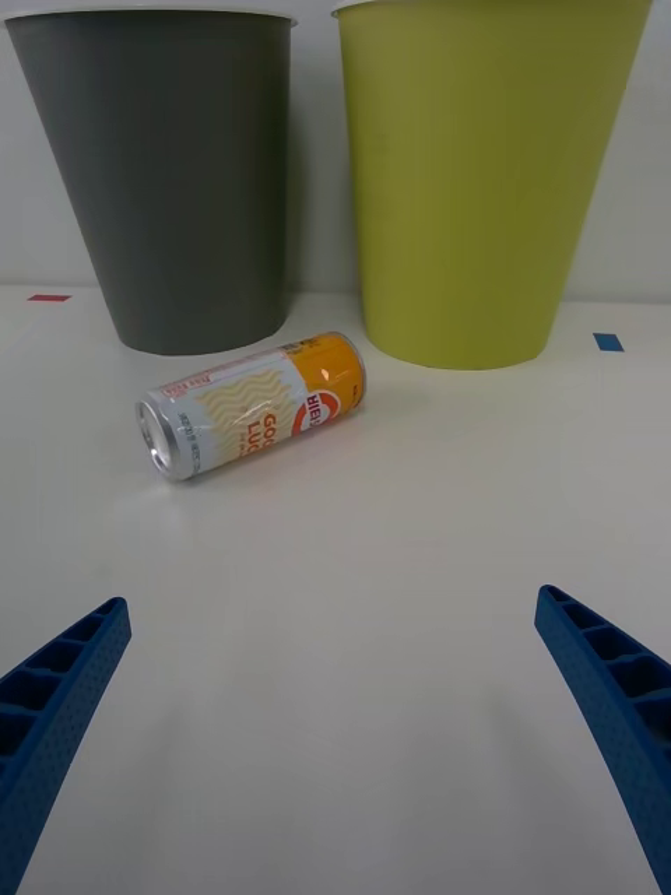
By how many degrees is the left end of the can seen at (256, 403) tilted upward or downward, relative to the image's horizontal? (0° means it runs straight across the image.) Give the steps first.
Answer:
Ends: left (146, 445); right (362, 362)
Result: downward by 21 degrees
